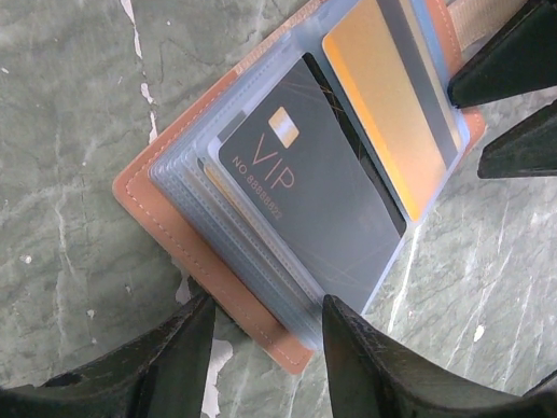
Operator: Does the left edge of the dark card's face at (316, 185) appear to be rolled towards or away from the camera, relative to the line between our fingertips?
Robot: towards
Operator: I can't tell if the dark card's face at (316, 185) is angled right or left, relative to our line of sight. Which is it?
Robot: right
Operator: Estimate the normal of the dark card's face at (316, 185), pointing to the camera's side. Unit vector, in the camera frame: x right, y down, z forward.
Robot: x=0.63, y=0.01, z=-0.78
